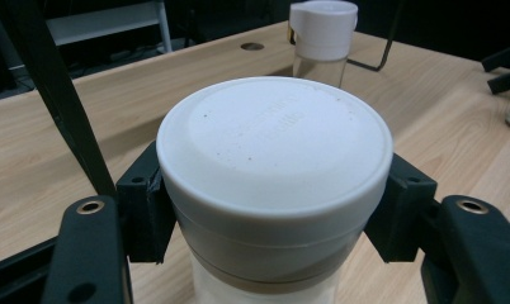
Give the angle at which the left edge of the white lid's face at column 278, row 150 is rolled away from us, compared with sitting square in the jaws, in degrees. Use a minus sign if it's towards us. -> 1
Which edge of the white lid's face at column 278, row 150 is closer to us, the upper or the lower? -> The lower edge
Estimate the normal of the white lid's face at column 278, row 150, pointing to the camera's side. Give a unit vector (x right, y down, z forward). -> (0.01, -0.72, -0.69)
